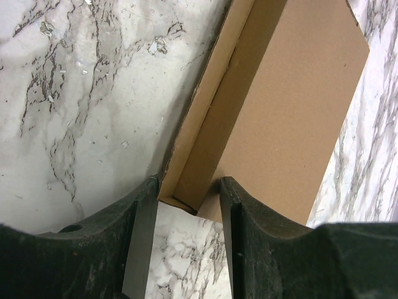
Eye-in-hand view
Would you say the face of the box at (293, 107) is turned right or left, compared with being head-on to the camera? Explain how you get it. Normal (right, down, forward): x=0.58, y=0.18, z=-0.79
Result: right
